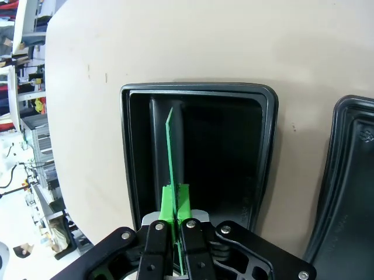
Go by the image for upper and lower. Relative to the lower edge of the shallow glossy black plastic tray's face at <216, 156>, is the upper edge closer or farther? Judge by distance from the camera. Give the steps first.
Normal (right, down, forward): x=-0.62, y=0.22, z=-0.75
Result: closer
